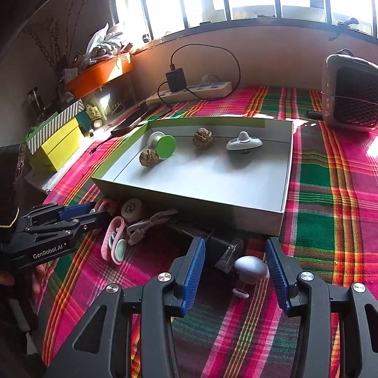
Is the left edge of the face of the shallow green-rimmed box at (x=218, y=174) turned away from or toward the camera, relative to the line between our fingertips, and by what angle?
7 degrees away
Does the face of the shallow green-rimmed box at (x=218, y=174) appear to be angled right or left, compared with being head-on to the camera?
Left
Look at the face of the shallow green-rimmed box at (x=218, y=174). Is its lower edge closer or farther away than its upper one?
Closer
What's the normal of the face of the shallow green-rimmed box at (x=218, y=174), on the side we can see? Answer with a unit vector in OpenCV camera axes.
x=-0.29, y=-0.66, z=-0.69
